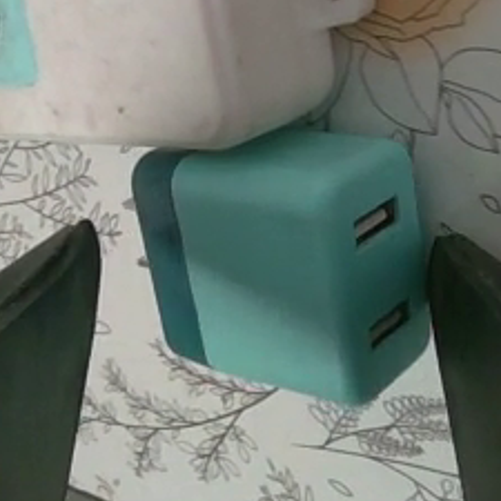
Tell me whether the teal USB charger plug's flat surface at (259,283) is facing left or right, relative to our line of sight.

Left.

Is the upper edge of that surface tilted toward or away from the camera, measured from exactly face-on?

Toward the camera.

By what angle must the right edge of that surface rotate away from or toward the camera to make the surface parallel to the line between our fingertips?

Turn it away from the camera by 36°.

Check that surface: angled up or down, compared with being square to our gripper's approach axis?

Up.

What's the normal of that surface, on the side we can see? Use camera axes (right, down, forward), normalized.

x=-0.61, y=0.39, z=-0.69

